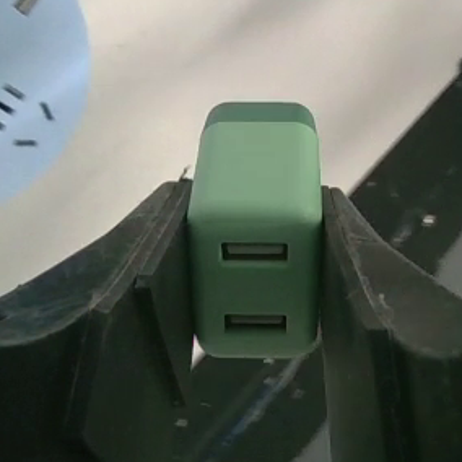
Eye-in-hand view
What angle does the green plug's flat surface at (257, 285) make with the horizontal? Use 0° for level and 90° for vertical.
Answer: 46 degrees
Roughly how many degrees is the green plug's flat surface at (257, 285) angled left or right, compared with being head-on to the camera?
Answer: left by 6 degrees
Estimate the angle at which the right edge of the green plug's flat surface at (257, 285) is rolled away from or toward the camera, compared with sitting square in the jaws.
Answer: toward the camera by 3 degrees
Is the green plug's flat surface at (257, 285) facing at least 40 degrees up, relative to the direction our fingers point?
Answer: no
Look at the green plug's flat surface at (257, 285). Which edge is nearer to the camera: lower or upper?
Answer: the upper edge
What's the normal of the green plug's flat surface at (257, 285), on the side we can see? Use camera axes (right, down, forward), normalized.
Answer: (-0.13, 0.52, -0.85)
